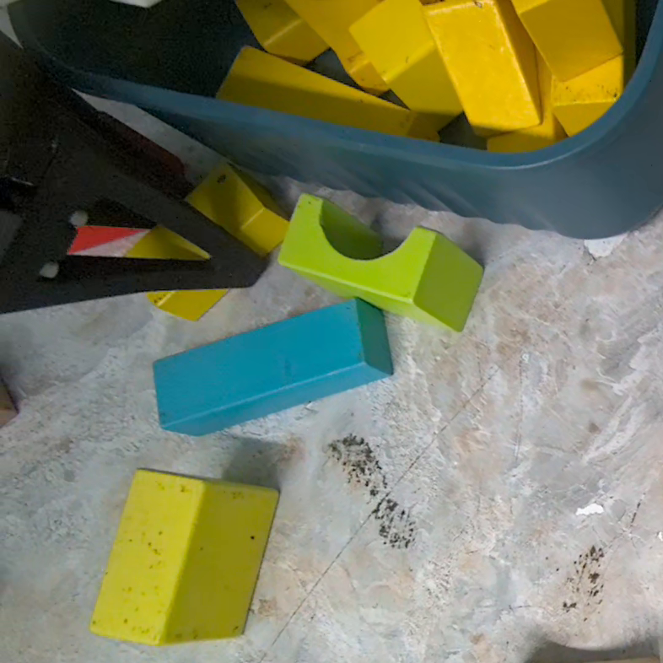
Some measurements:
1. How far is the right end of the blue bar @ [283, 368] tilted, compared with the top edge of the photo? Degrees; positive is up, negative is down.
18
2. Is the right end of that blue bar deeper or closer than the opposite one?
Closer
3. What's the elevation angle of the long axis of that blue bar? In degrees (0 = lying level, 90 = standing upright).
0 degrees
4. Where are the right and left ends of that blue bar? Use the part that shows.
[393, 332] and [148, 410]
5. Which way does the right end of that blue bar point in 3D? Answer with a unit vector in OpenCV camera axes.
x=0.76, y=-0.35, z=-0.54
